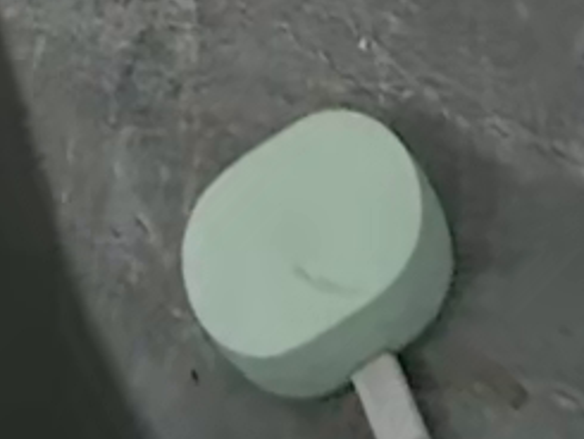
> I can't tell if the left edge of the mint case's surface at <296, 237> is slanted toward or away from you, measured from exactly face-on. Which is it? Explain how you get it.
Normal (right, down, forward): (-0.38, -0.51, -0.77)
Result: Away from me.
